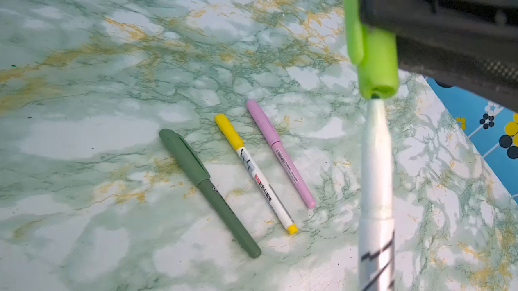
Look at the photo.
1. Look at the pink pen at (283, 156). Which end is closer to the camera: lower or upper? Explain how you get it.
Ends: upper (249, 99); lower (313, 207)
Axis, lower to upper (right, down, forward): x=-0.45, y=-0.78, z=0.43
Result: The lower end.
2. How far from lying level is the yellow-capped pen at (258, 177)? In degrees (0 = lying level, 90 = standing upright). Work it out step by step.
Ends: upper (218, 114); lower (294, 233)
Axis, lower to upper (right, down, forward): x=-0.49, y=-0.76, z=0.43
Up: x=0.23, y=-0.59, z=-0.78
Result: 0 degrees.
